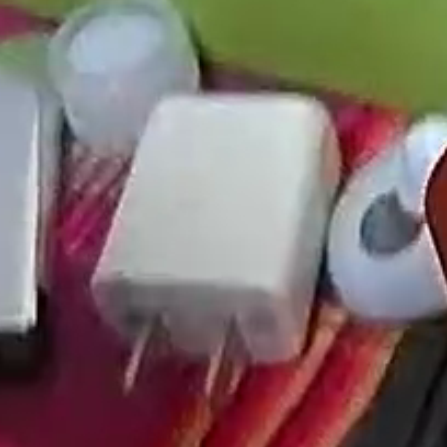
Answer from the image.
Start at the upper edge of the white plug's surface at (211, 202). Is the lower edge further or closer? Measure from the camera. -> closer
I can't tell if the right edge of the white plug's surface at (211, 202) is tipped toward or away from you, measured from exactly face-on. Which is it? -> toward
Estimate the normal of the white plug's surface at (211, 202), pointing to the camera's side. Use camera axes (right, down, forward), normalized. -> x=-0.24, y=-0.64, z=-0.73
